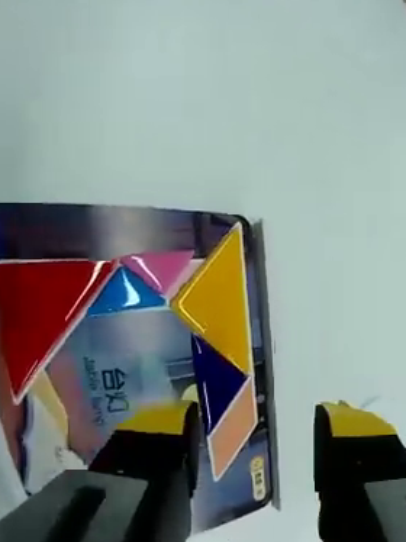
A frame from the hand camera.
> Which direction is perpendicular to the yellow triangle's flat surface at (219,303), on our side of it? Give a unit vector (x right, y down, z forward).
(0.42, -0.08, -0.90)
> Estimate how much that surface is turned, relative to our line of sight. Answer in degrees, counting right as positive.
28
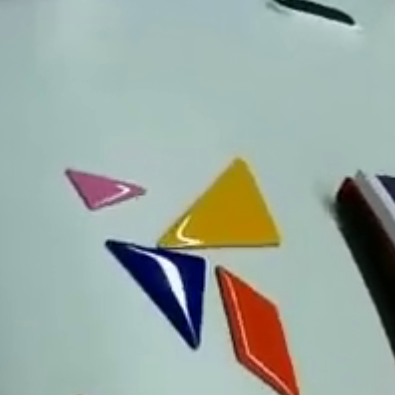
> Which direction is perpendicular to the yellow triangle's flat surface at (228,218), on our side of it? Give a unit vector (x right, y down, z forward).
(0.21, -0.71, -0.68)
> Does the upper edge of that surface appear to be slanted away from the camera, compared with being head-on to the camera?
Yes.
